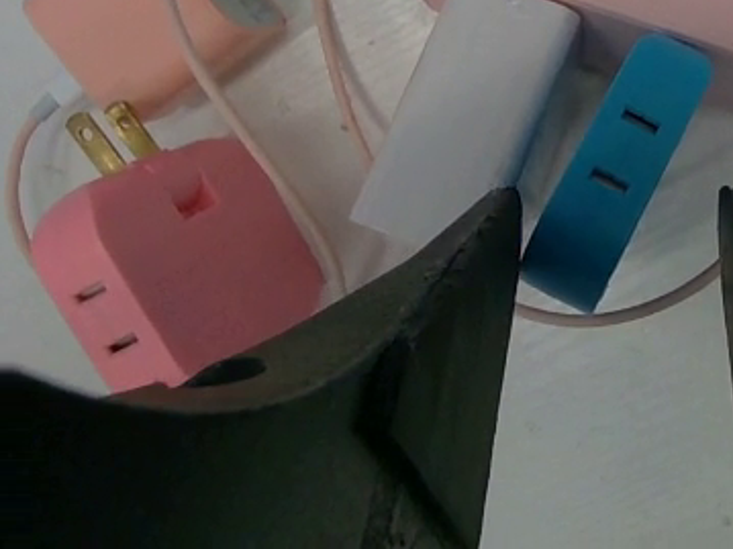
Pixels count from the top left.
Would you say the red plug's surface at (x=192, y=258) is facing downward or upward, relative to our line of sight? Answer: up
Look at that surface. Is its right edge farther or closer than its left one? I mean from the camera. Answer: farther
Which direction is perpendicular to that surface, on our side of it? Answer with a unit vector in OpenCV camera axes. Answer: (0.77, -0.37, -0.51)
